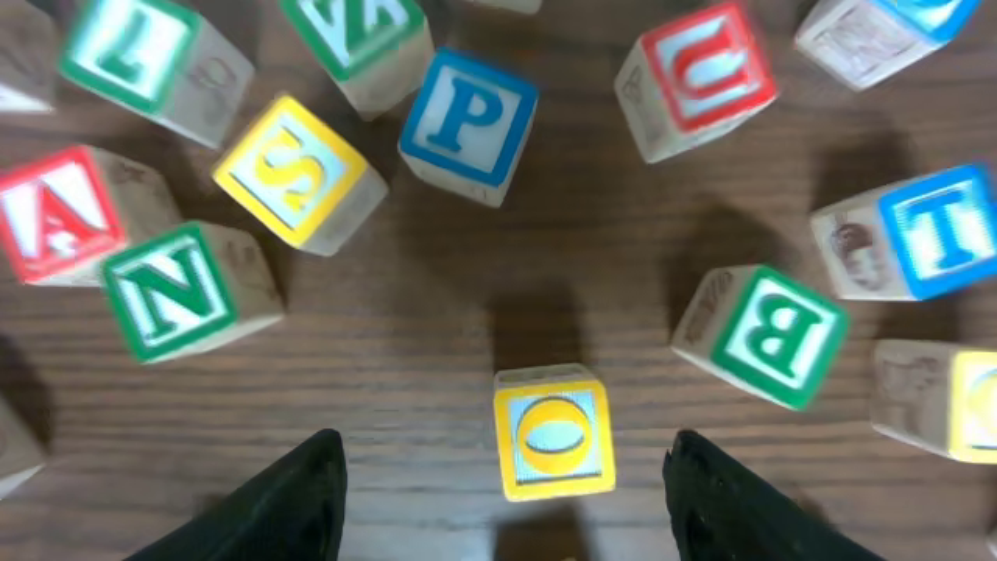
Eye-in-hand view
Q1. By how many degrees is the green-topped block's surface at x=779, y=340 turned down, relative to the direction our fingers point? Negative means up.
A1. -30

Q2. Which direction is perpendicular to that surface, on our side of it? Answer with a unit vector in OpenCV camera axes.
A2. x=0.02, y=-0.07, z=-1.00

